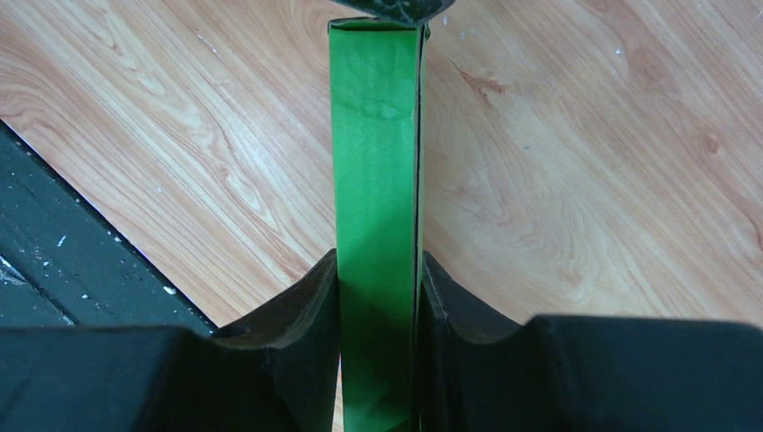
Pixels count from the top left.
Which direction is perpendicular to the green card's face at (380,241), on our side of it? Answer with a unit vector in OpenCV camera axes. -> x=-0.11, y=0.21, z=-0.97
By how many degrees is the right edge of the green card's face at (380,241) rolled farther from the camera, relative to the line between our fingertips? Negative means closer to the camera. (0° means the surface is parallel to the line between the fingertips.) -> -6
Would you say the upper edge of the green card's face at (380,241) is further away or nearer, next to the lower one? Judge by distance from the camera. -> Nearer
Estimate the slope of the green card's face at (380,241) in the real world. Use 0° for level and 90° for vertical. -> 1 degree
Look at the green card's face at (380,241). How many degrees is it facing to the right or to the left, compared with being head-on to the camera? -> Left by 7 degrees
